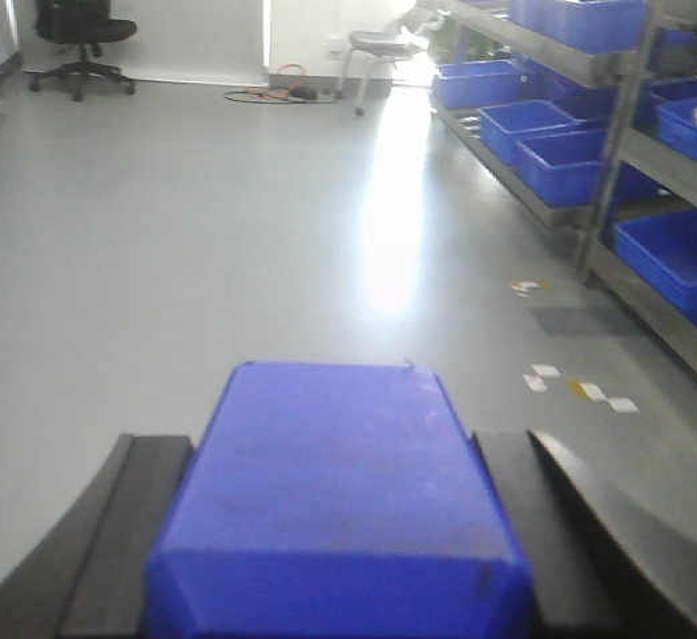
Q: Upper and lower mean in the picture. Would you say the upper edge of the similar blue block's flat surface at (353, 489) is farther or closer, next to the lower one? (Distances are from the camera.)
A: farther
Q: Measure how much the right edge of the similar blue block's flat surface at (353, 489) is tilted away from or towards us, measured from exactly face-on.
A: away by 4 deg
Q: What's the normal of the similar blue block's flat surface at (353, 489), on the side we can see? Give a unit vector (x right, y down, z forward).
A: (0.03, -0.93, -0.37)
